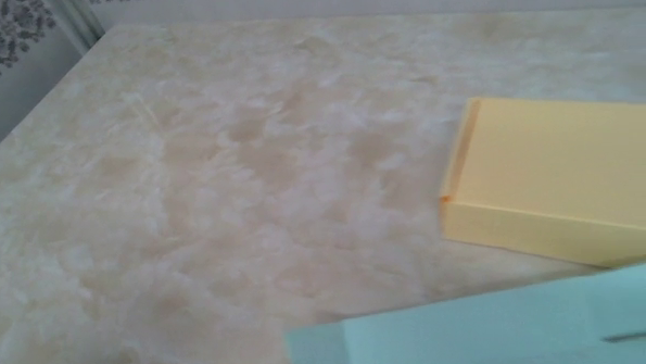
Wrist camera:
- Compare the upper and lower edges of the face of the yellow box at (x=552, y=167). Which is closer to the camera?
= Lower.
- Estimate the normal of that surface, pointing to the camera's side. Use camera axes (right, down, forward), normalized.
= [-0.22, -0.65, -0.72]
